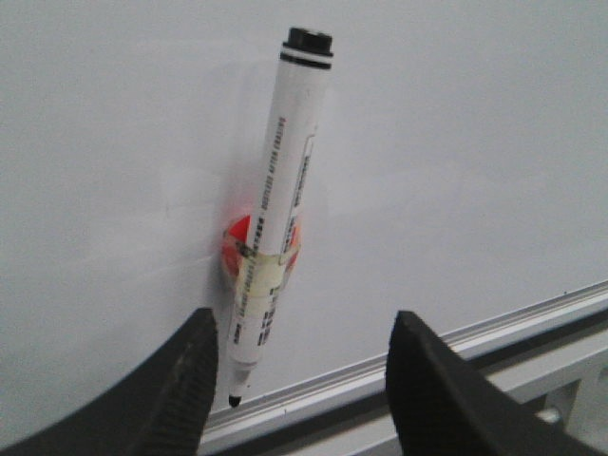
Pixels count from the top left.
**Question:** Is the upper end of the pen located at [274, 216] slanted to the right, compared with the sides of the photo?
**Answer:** Yes.

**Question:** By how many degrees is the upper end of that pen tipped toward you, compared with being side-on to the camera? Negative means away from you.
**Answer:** 27

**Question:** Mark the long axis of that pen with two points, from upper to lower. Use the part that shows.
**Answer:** [314, 31] and [232, 406]

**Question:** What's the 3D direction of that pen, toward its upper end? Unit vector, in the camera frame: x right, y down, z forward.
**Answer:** x=0.22, y=-0.89, z=-0.40

